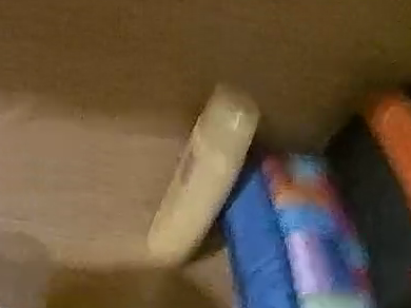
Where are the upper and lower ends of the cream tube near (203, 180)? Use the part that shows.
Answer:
(240, 92) and (159, 265)
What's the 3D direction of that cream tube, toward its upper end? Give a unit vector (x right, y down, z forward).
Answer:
[0.35, -0.76, -0.54]
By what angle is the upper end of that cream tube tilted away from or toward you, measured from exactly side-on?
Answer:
36° toward me
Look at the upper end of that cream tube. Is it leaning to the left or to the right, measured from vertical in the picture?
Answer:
to the right
